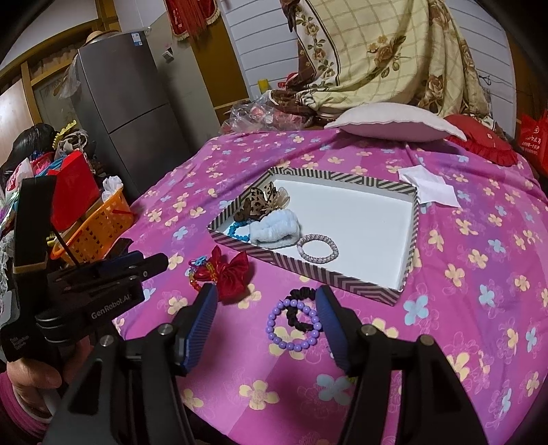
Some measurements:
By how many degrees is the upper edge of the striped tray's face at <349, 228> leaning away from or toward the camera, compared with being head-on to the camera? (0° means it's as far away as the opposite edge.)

47 degrees away

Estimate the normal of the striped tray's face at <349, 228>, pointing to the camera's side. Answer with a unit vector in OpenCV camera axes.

[-0.23, -0.74, -0.63]

